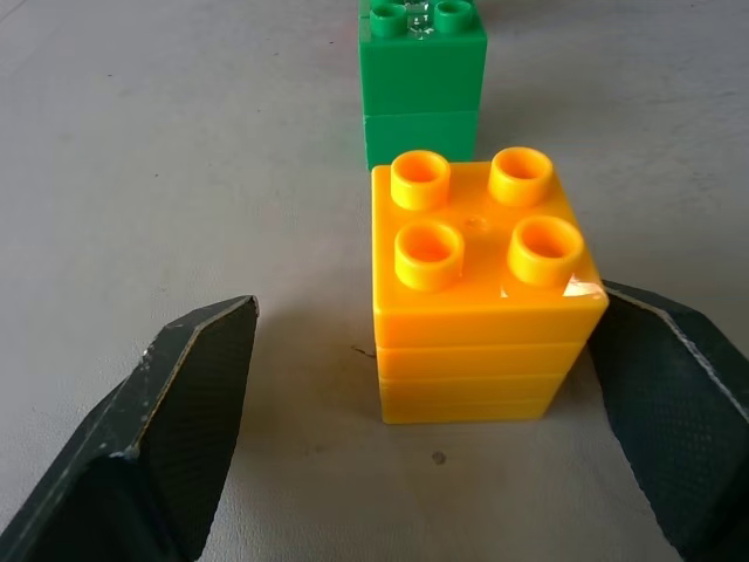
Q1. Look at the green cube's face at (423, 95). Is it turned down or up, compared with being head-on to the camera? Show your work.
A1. Normal (right, down, forward): (0.00, 0.77, -0.64)
Result: down

